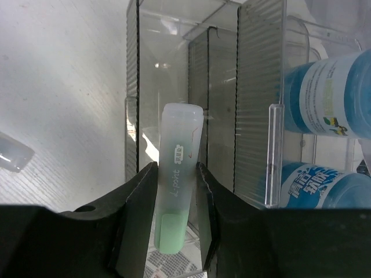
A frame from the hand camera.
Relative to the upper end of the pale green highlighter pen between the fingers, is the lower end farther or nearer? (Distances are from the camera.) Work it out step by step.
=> Ends: lower (166, 253); upper (185, 103)
Axis, upper to lower (right, down, forward): [-0.12, 0.93, 0.35]
Result: Farther
